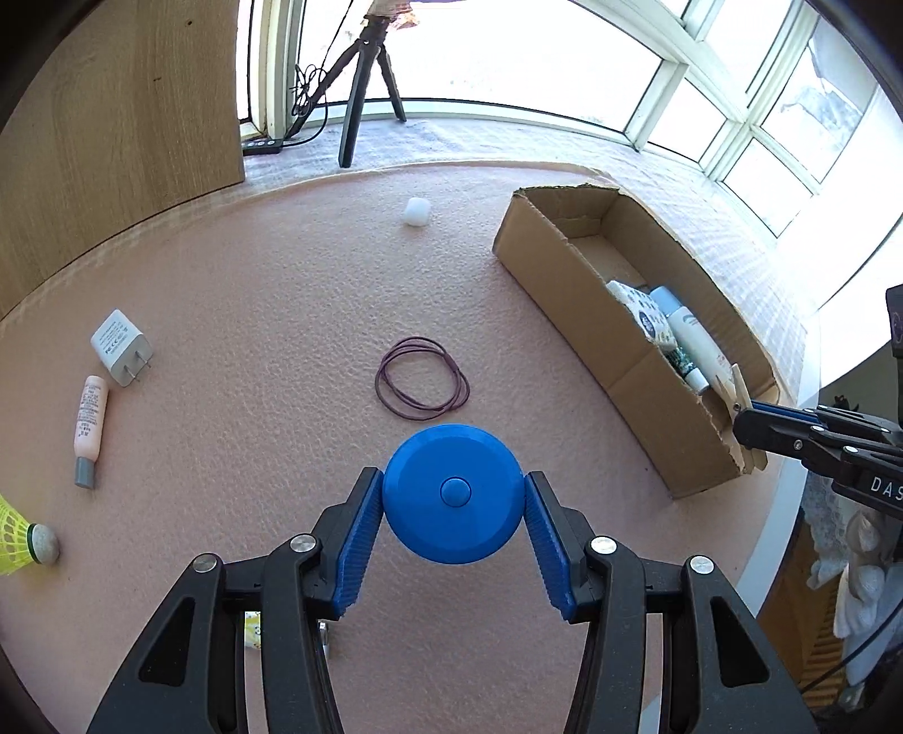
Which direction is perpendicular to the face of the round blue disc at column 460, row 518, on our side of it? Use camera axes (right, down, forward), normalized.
x=0.06, y=-0.43, z=-0.90
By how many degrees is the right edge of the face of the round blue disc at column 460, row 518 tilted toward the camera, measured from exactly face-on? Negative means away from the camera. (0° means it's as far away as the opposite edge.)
-5
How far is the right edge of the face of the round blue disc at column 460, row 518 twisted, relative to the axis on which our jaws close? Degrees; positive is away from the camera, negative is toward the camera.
3
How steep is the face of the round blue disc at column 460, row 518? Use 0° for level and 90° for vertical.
11°.
